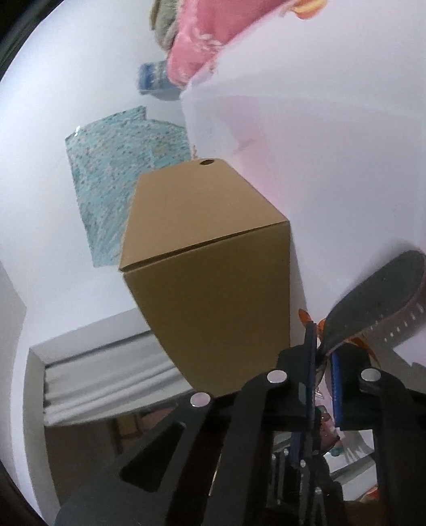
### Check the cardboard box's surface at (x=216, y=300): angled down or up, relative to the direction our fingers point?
Down

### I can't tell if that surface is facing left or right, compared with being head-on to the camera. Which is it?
Right

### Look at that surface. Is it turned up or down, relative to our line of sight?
Down

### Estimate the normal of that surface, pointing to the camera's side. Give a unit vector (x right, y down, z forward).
x=0.21, y=0.56, z=-0.80

